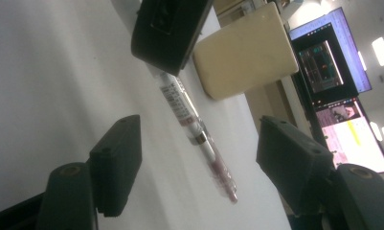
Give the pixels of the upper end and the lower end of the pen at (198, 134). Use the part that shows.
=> (161, 72) and (237, 201)
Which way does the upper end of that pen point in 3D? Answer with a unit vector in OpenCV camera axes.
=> x=-0.45, y=-0.78, z=-0.44
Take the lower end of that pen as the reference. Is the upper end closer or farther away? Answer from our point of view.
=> Closer
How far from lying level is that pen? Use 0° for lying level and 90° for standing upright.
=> 3 degrees
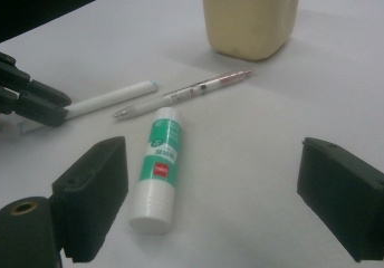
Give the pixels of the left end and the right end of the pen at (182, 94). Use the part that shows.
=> (114, 117) and (251, 71)
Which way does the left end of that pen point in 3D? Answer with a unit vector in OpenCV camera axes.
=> x=-0.93, y=0.34, z=-0.13
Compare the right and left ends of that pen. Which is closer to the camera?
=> The left end
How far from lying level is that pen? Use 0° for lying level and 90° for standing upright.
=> 0 degrees
